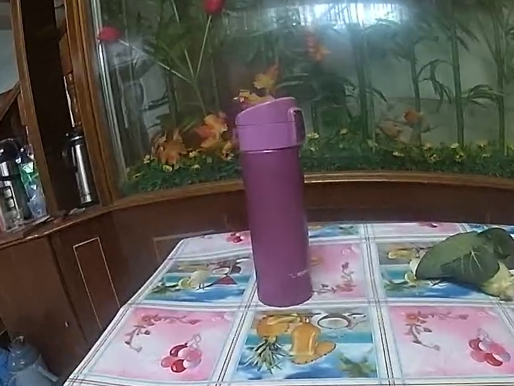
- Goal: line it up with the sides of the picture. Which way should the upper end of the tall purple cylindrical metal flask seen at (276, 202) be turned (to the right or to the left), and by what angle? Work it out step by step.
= Ends: upper (263, 99); lower (288, 307)
Result: Turn it 7° to the right
